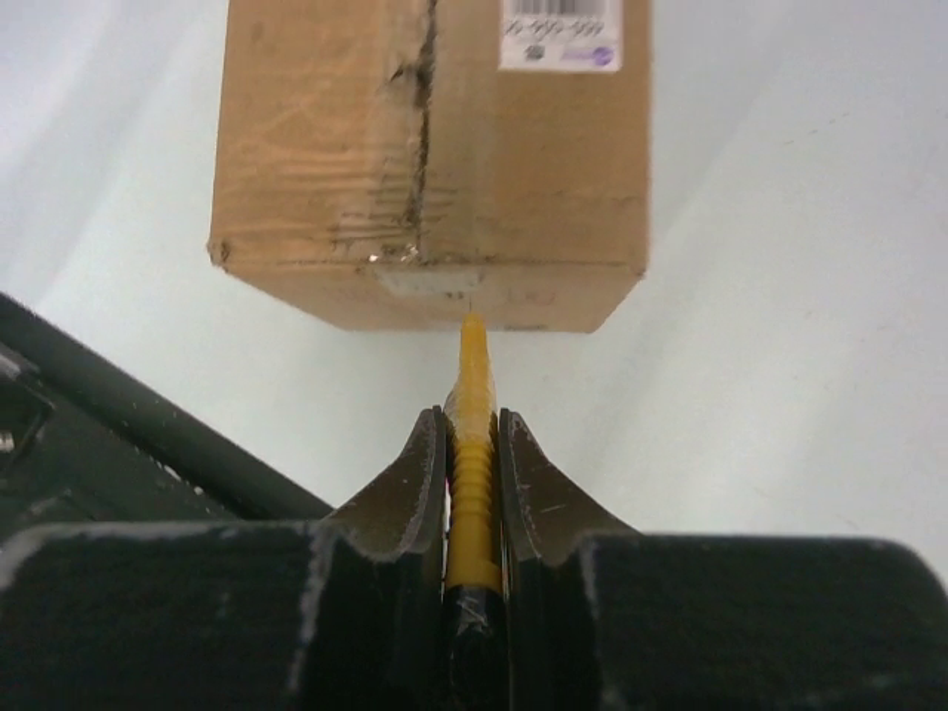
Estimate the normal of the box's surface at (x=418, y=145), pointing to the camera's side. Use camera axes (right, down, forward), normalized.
(-0.08, -0.10, -0.99)

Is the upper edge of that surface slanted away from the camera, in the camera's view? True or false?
true

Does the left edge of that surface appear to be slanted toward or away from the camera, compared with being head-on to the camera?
away from the camera

